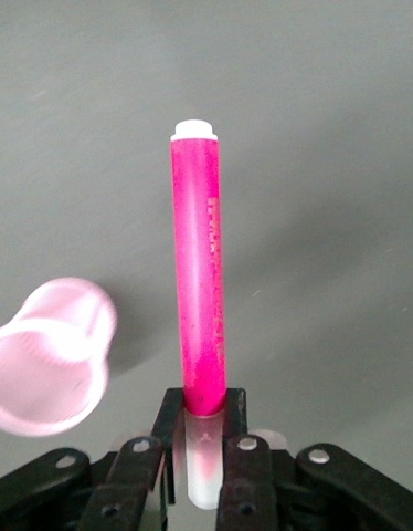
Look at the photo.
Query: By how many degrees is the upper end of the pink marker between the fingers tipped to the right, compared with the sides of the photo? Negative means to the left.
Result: -3
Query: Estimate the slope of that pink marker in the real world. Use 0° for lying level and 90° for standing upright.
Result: 6 degrees
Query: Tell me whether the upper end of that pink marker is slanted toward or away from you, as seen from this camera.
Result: toward
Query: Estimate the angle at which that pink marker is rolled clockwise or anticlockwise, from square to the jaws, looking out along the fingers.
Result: 1 degree anticlockwise
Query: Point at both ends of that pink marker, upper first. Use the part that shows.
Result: (192, 120) and (206, 415)
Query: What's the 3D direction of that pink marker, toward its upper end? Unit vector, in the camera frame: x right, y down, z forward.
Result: x=-0.04, y=-0.98, z=-0.19
